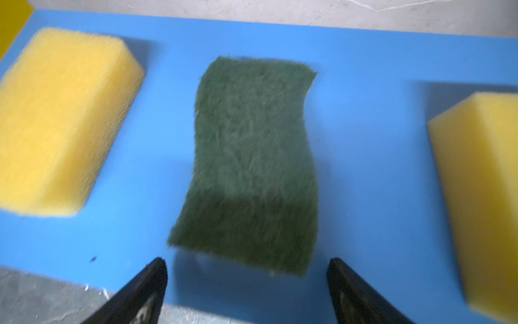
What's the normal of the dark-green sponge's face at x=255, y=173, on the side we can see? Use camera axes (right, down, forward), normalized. x=0.00, y=-0.30, z=-0.95
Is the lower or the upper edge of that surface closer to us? lower
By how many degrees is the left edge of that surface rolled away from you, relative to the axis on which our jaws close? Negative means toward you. 4
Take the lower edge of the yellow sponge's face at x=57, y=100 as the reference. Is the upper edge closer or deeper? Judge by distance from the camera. deeper
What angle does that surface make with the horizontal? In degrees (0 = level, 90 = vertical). 0 degrees
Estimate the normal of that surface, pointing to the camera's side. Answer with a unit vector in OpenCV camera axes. x=0.01, y=-0.31, z=-0.95
